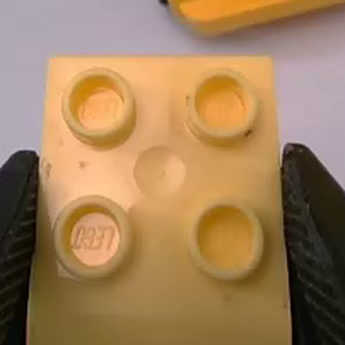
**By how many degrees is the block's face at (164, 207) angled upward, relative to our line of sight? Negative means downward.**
7

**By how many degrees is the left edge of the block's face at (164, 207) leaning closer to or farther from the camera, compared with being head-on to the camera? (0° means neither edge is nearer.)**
farther from the camera by 3 deg

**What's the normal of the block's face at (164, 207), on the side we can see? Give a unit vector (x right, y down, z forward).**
x=-0.05, y=-0.16, z=-0.99

